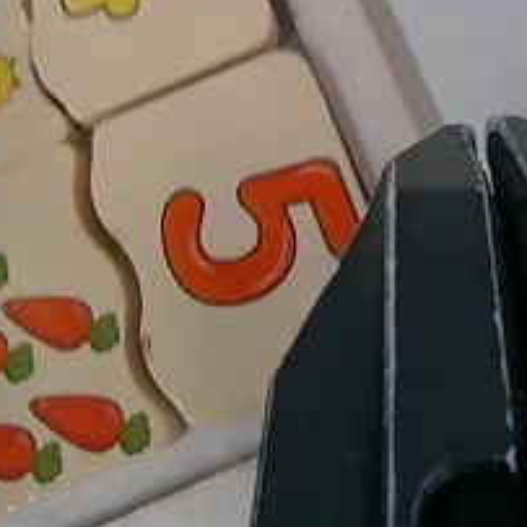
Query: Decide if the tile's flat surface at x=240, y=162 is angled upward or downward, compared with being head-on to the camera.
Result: up
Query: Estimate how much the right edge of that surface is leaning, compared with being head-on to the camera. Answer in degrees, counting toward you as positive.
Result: 14
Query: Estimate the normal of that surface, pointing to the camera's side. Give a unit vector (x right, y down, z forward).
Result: (-0.21, -0.09, -0.97)
